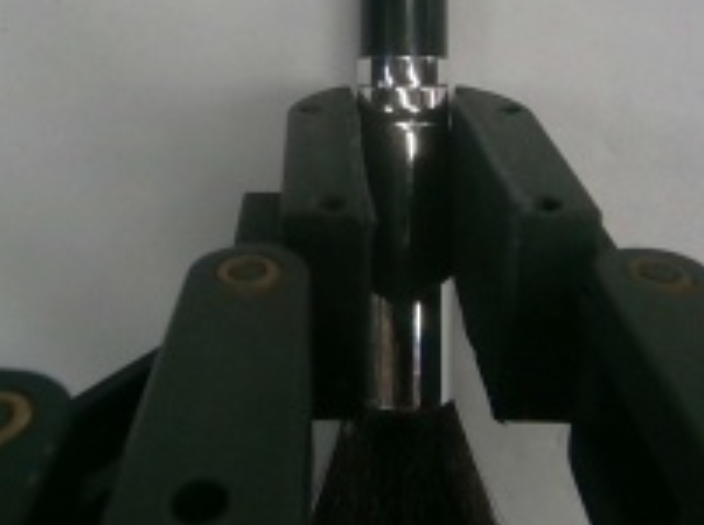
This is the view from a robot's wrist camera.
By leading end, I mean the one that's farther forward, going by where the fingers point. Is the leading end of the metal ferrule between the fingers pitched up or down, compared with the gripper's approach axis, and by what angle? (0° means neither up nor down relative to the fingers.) 75 degrees up
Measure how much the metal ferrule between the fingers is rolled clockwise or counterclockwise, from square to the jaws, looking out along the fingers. 2 degrees counterclockwise
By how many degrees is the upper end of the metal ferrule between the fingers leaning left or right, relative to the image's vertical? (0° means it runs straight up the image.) 2 degrees left
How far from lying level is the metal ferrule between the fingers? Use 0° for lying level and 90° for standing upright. 3 degrees
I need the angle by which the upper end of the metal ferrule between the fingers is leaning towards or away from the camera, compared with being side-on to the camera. 12 degrees towards
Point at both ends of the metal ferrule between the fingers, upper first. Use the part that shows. (403,56) and (413,407)
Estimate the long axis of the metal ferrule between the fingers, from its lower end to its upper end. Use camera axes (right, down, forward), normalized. x=-0.03, y=-0.97, z=-0.24
